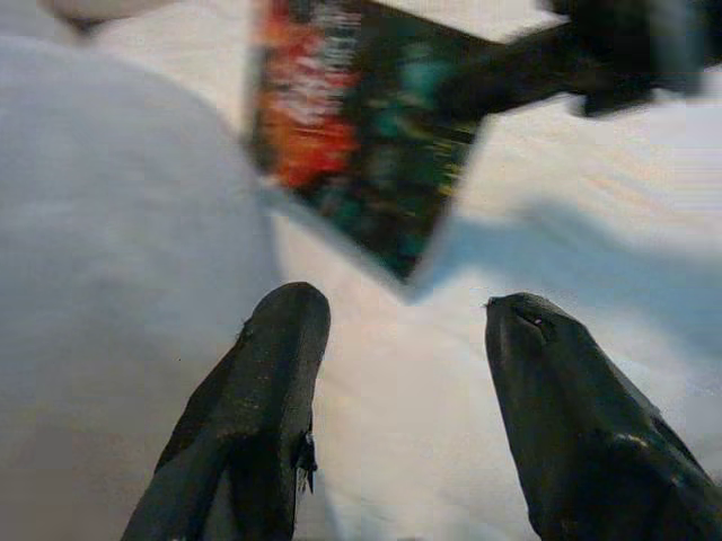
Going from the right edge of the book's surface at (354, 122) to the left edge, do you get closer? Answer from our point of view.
No

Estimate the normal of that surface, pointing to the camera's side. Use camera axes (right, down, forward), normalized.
x=-0.70, y=0.24, z=-0.67

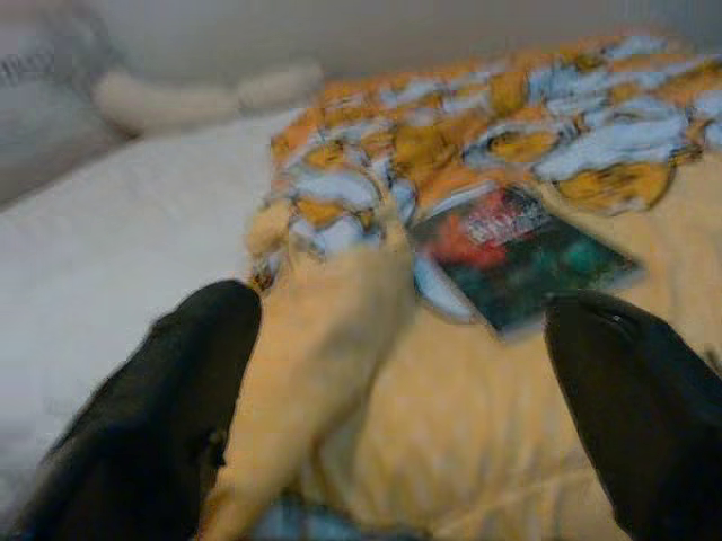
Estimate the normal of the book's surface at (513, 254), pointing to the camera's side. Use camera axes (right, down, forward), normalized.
x=-0.27, y=-0.75, z=-0.60

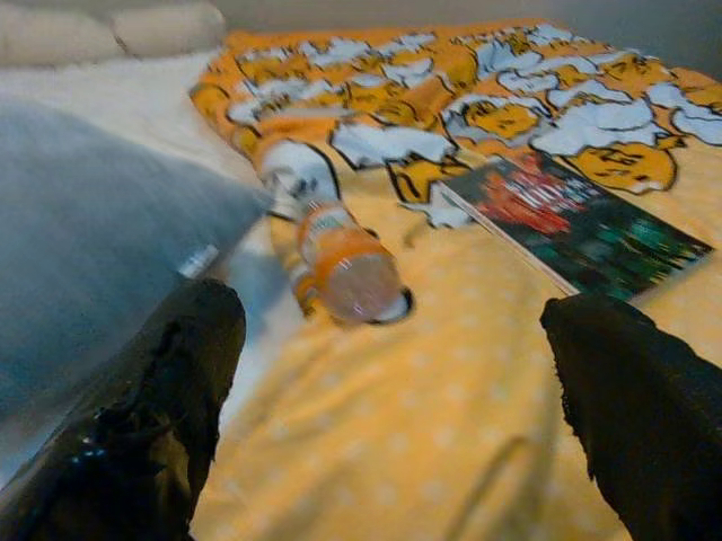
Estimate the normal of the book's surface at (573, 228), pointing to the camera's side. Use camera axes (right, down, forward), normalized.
x=-0.01, y=-0.73, z=-0.69

